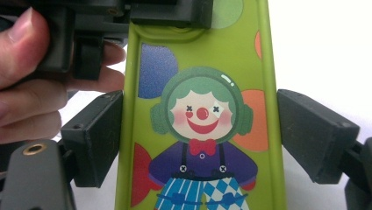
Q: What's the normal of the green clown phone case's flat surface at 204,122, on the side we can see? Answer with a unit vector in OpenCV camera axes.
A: x=-0.01, y=-0.25, z=-0.97
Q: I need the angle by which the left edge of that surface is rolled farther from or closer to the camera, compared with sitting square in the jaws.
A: 1° farther
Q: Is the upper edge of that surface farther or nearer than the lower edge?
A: Farther
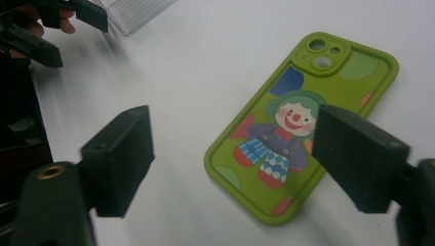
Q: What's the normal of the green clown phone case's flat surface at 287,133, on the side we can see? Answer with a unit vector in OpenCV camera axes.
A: x=-0.30, y=-0.42, z=-0.86
